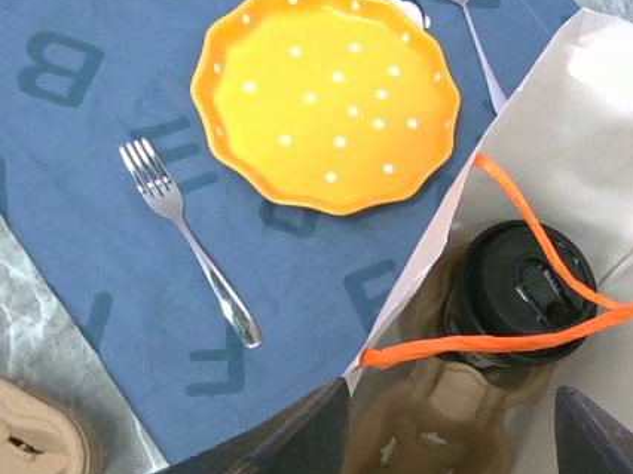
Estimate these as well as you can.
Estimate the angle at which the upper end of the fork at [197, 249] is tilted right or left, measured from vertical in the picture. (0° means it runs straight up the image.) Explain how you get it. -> Ends: upper [129, 142]; lower [257, 345]
Result: 32° left
